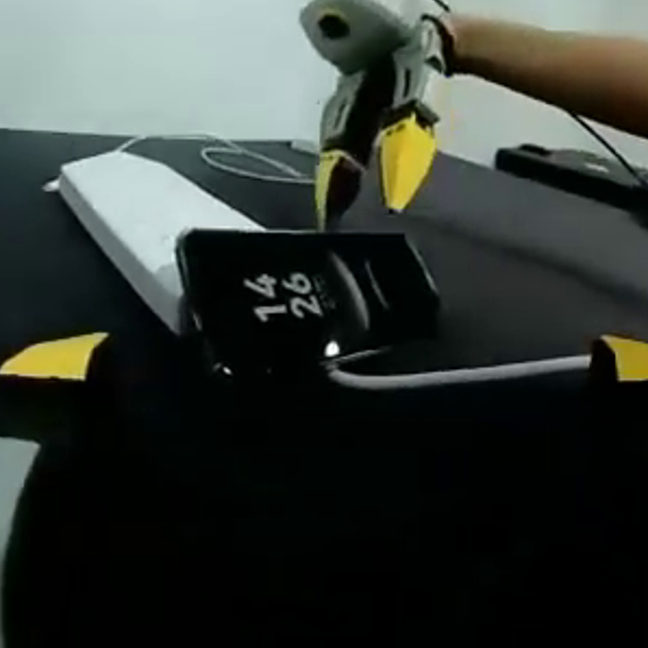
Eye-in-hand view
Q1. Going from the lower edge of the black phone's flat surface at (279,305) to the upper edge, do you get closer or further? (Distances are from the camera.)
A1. Further

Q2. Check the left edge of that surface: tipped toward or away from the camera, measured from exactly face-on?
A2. Toward the camera

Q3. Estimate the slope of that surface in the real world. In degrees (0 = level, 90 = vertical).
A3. 41°

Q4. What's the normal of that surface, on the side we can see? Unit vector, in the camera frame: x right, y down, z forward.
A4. (0.55, -0.30, -0.78)

